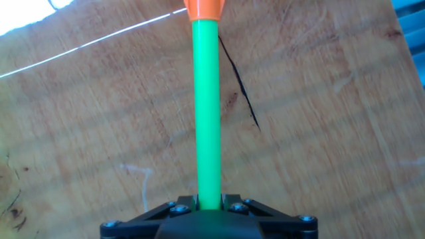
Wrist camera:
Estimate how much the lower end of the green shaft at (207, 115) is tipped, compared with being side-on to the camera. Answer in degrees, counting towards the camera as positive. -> -4
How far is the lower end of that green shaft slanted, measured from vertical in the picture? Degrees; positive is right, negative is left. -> 2
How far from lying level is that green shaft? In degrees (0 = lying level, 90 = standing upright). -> 4 deg.
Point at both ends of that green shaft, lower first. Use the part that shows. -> (210, 209) and (205, 20)
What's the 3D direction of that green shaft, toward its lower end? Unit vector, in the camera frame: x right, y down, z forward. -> x=0.03, y=1.00, z=0.08
